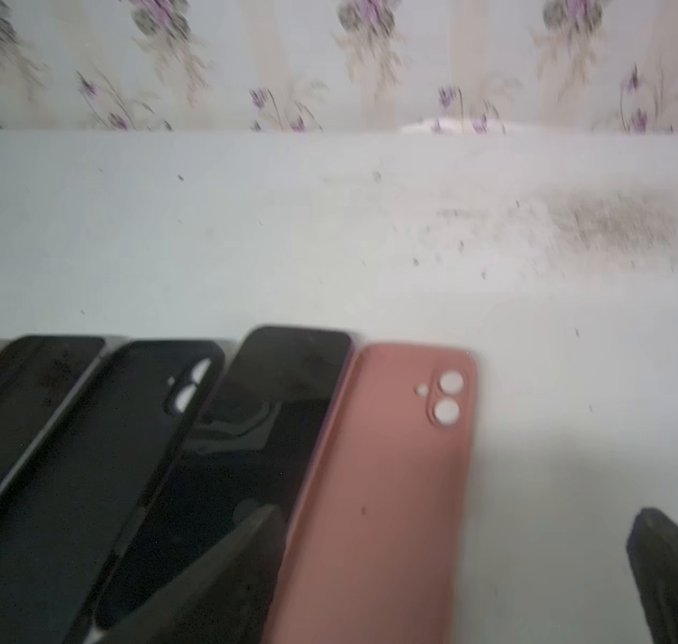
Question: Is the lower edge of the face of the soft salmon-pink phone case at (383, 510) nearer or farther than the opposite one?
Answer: Nearer

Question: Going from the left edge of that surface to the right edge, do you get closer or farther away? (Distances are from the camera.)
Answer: Closer

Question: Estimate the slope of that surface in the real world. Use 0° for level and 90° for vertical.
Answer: 1°

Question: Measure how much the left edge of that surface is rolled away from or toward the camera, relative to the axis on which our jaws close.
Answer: Away by 2°

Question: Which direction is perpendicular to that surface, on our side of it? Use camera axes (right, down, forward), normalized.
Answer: [-0.26, -0.64, -0.72]

